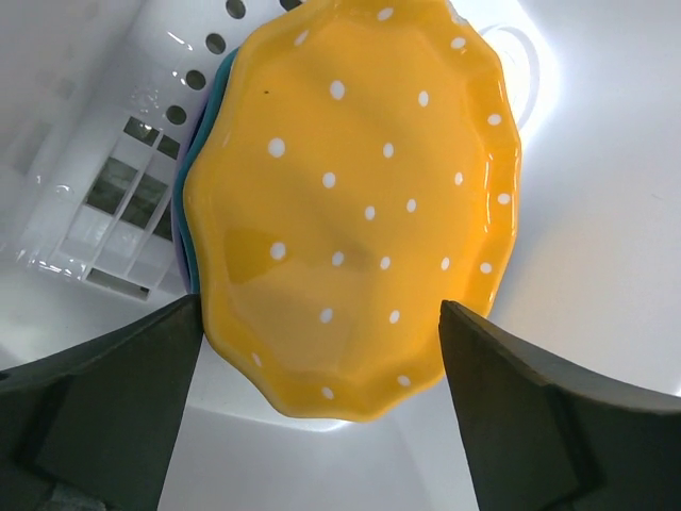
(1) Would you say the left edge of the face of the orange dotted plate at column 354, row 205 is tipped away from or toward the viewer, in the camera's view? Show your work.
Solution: Normal (right, down, forward): (0.58, 0.22, -0.79)
Result: Toward the viewer.
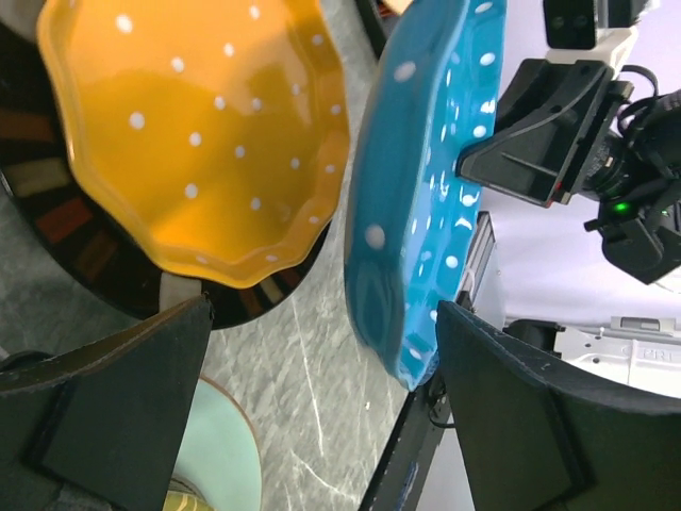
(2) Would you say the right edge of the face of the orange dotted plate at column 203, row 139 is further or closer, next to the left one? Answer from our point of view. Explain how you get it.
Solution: Normal (right, down, forward): (0.82, 0.07, -0.57)
Result: Further.
